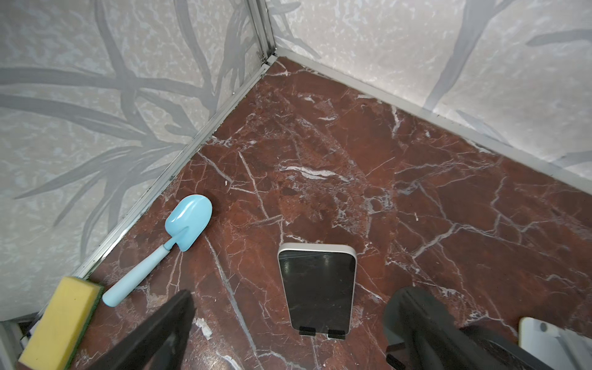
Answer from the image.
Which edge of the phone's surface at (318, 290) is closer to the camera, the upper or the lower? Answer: upper
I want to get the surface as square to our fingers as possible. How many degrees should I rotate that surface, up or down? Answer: turn it 7° up
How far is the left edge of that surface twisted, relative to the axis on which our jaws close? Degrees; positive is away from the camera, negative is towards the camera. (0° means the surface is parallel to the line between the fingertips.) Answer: 7
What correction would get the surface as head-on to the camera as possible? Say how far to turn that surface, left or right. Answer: turn it 5° right
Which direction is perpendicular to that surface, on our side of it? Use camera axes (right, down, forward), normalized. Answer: [-0.11, 0.56, -0.82]
